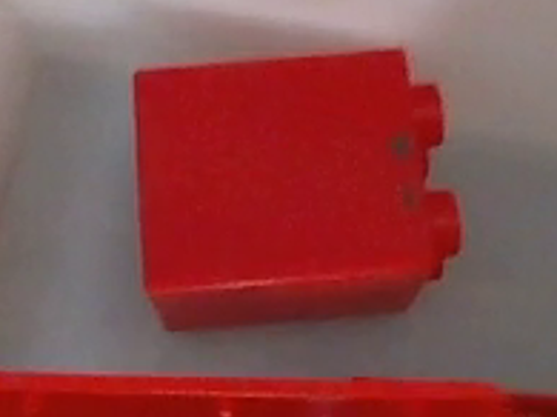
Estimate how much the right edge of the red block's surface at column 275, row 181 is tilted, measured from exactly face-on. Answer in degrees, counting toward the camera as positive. -2
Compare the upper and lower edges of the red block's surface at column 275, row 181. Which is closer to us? Lower.
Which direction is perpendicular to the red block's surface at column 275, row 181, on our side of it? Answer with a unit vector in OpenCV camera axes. x=0.03, y=-0.23, z=-0.97
